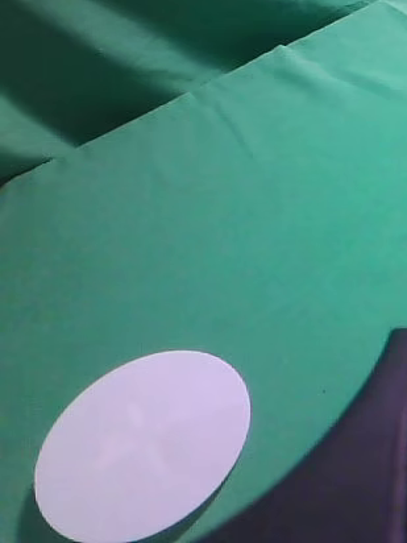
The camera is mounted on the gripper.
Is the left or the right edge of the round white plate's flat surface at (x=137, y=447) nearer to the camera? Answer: right
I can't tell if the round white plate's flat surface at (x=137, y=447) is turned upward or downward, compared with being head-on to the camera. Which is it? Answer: up
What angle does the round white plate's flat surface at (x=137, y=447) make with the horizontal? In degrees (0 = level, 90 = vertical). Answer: 6°
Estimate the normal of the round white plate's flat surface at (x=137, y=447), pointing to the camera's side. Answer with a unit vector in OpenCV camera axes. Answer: [-0.34, -0.68, -0.65]
